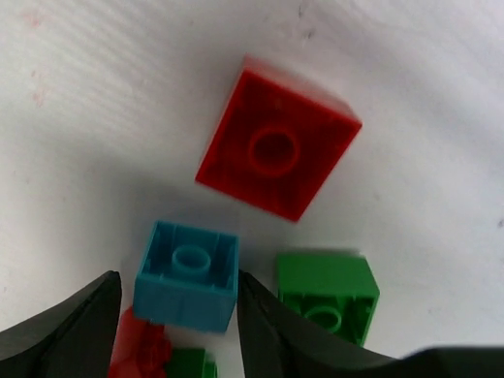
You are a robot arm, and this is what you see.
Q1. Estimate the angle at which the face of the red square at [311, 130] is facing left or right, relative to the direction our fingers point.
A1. 11° left

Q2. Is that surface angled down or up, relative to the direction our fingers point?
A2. Up

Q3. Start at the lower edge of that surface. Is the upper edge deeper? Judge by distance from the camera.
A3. No

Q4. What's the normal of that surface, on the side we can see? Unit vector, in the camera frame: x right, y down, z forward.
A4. x=-0.07, y=0.50, z=-0.86

